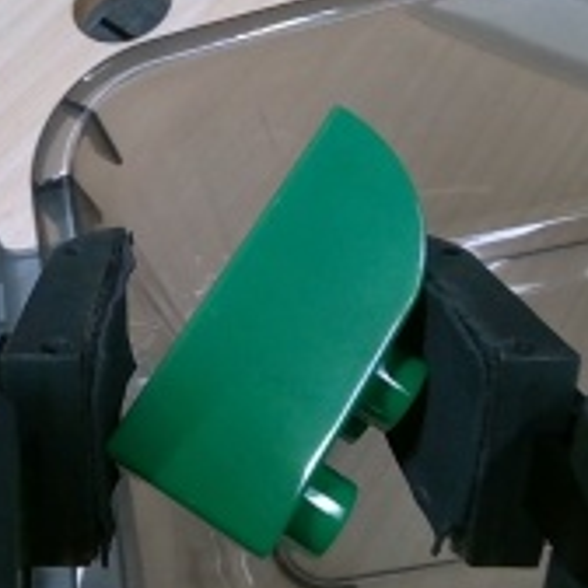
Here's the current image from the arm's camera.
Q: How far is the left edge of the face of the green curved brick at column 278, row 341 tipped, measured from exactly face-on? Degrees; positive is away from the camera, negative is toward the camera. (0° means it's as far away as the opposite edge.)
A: -7
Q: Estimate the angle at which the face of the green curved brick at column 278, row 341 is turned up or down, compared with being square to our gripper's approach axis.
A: Up by 38°
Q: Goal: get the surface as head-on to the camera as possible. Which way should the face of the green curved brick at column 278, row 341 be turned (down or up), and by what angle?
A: Turn it down by 14°
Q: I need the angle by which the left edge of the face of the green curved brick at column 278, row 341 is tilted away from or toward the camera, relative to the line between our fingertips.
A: 0°
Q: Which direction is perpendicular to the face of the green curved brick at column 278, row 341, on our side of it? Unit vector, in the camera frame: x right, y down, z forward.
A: (0.13, -0.31, -0.94)
